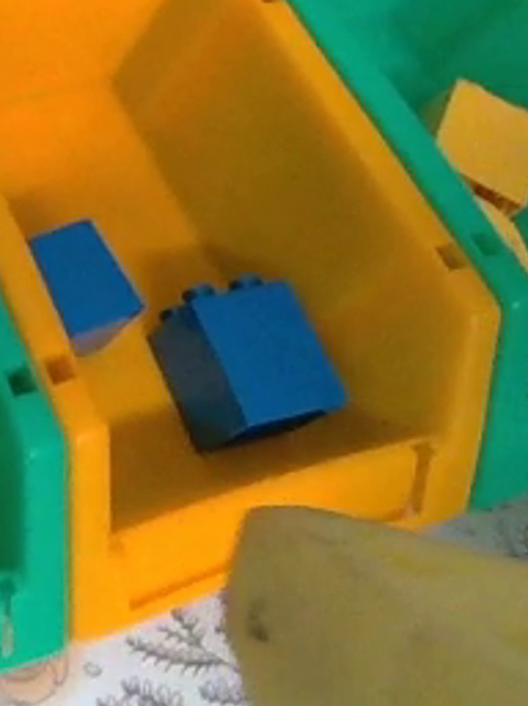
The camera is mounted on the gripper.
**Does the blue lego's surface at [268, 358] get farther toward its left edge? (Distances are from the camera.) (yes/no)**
no

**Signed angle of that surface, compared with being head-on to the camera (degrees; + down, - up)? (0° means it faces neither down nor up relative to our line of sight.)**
-21

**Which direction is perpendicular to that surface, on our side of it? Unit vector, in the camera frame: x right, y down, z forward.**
[0.39, -0.33, -0.86]

